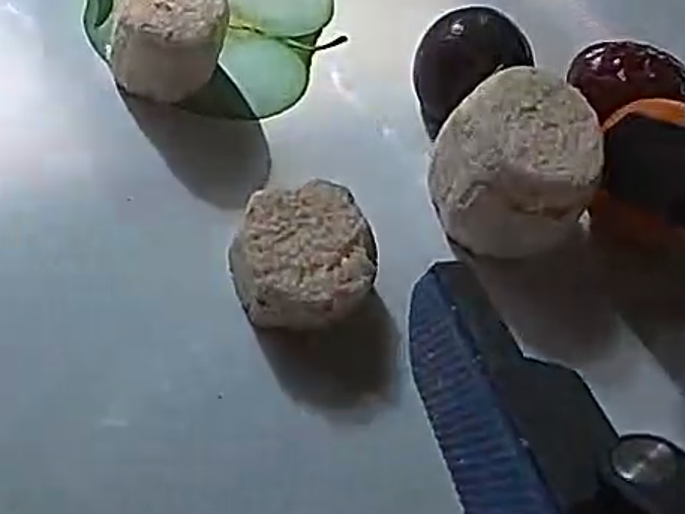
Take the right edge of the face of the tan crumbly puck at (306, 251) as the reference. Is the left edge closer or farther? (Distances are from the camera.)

closer

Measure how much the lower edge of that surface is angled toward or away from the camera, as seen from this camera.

30 degrees toward

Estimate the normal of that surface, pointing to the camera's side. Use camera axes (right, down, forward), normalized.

(0.20, -0.48, -0.85)

